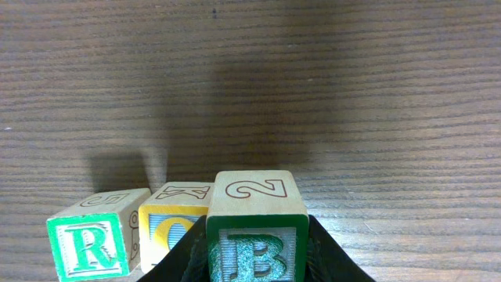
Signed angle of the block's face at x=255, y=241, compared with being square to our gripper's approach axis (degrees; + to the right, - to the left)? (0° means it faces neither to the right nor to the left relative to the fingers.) 2
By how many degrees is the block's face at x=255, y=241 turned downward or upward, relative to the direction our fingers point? 13° up
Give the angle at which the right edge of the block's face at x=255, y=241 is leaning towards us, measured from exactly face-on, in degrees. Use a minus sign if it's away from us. -3
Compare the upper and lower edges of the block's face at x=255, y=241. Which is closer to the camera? Upper
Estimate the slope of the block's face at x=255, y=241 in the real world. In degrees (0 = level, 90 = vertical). 6°
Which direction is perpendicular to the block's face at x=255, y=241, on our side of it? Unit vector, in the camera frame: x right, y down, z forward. x=0.02, y=0.22, z=-0.98
